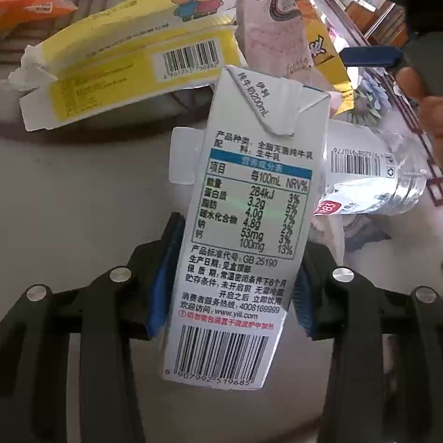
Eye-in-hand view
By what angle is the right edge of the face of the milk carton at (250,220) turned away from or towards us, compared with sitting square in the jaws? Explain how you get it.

Normal (right, down, forward): (0.04, 0.13, -0.99)
Line between the fingertips: (1.00, 0.01, -0.02)
Result: away by 4°

